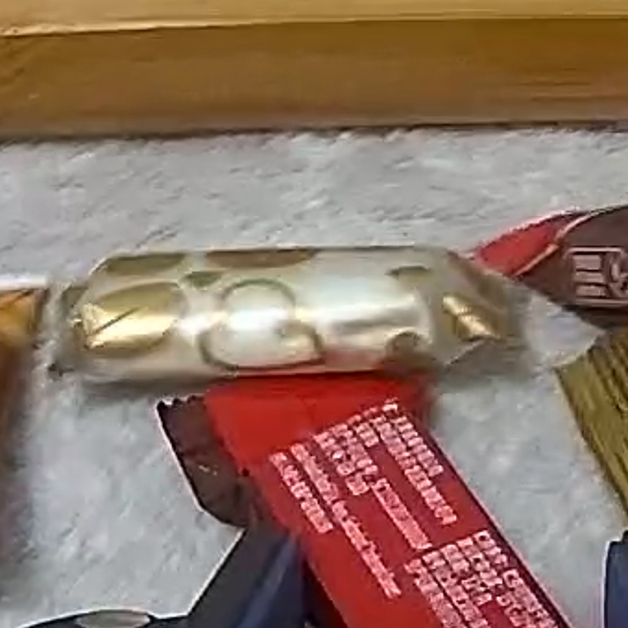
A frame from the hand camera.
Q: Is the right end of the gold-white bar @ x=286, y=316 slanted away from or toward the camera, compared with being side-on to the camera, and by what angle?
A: toward by 1 degree
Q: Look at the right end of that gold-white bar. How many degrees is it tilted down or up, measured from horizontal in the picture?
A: up by 2 degrees
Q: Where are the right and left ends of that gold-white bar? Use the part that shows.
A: x=524, y=307 and x=48, y=322
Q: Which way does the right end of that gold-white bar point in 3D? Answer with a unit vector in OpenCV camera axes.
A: (1.00, -0.03, 0.00)
